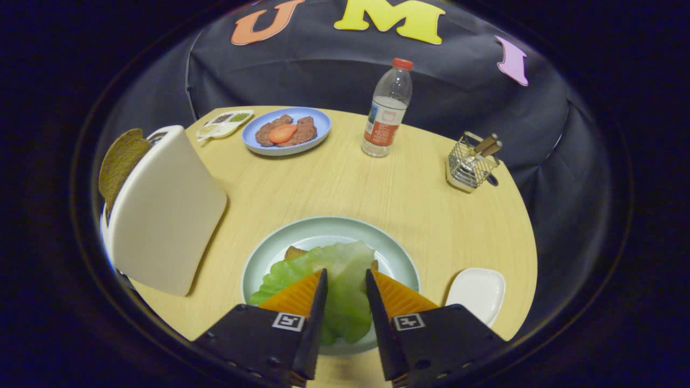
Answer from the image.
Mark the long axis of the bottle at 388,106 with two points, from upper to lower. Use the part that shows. 403,59 and 372,156
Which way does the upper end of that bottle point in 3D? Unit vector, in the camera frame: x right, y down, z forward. [0.13, -0.64, -0.75]
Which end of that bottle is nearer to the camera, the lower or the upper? The upper end
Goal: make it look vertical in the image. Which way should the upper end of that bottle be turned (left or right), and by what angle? Turn it left by 18°
